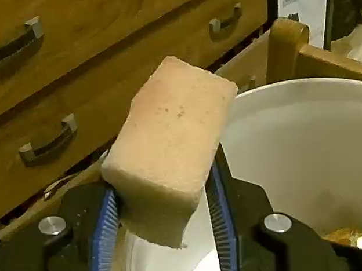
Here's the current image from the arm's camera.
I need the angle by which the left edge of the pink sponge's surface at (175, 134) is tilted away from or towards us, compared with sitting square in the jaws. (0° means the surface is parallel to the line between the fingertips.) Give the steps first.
Normal (right, down, forward): [0.16, -0.55, -0.82]
Line between the fingertips: [1.00, 0.00, 0.06]
Result: Towards by 7°

